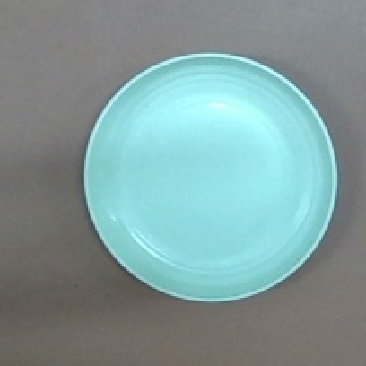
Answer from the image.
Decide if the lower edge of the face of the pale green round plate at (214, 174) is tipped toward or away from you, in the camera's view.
Away
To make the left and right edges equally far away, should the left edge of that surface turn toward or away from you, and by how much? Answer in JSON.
{"turn": "toward", "degrees": 3}
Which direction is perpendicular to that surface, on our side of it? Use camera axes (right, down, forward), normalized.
[-0.09, 0.19, -0.98]
